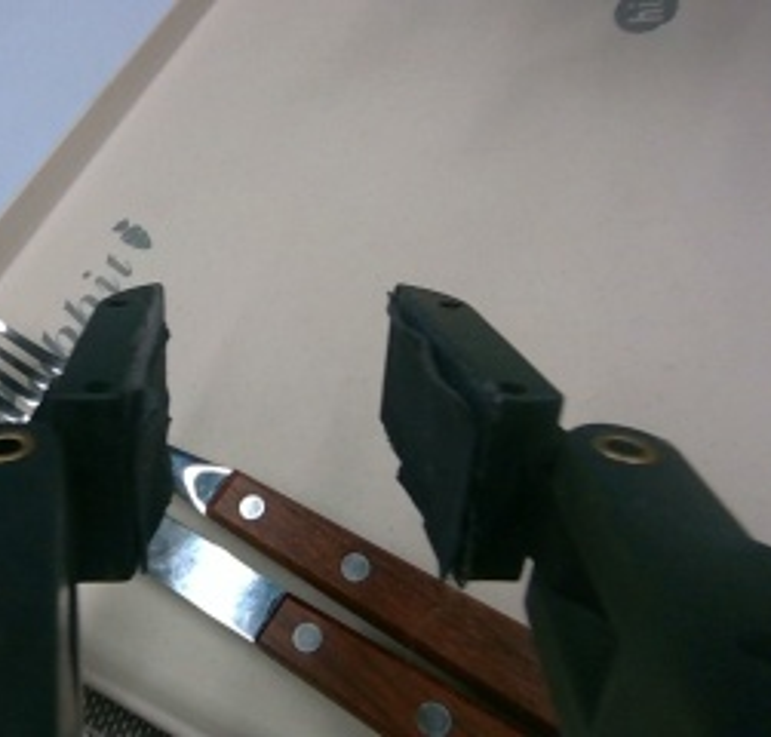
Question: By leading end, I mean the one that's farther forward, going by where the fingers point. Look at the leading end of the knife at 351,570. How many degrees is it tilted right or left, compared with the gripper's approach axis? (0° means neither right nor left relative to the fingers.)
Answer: 52° left

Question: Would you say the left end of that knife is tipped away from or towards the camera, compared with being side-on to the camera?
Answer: Away from the camera

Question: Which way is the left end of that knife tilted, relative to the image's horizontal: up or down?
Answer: Up

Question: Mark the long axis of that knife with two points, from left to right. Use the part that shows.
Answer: 167,459 and 571,702

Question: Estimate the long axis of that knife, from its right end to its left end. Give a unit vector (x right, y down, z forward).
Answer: [-0.87, -0.37, 0.32]

